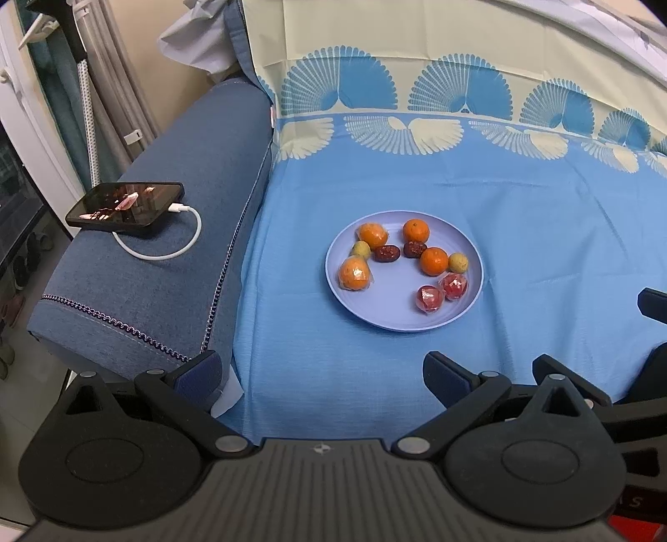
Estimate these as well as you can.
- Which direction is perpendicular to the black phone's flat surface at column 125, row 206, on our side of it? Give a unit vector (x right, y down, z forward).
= x=0.04, y=-0.66, z=-0.75
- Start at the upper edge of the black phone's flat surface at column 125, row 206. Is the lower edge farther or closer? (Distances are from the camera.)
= Closer
